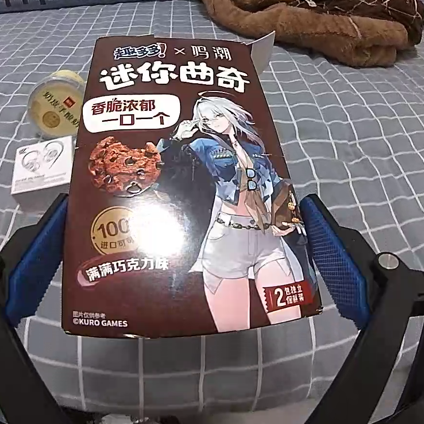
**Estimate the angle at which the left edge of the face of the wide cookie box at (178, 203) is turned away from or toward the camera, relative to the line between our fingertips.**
4° toward

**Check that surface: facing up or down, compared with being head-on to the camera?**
Up

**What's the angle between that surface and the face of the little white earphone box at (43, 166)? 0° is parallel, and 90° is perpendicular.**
12°

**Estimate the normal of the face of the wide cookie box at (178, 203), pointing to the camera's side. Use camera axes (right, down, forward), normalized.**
(0.14, -0.36, -0.92)

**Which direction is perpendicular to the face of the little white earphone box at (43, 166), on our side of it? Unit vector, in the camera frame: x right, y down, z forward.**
(0.04, -0.53, -0.85)

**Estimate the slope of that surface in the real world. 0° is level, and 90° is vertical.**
3°

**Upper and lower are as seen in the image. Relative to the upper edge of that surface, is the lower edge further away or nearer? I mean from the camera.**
Nearer

